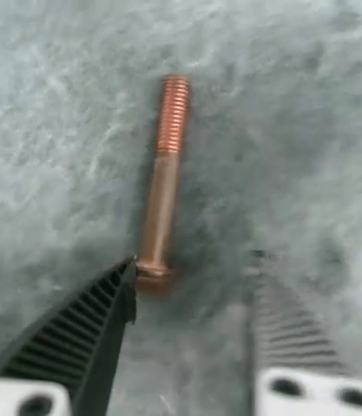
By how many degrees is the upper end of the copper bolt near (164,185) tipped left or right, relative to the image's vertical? 9 deg right.
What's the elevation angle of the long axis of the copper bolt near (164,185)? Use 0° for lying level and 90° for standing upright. 1 deg.
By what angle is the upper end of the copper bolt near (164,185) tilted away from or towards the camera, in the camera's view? 4 deg away.
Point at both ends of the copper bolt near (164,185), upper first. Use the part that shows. (181,75) and (148,291)
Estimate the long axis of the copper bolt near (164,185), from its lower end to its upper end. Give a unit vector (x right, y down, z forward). [0.15, -0.99, 0.02]
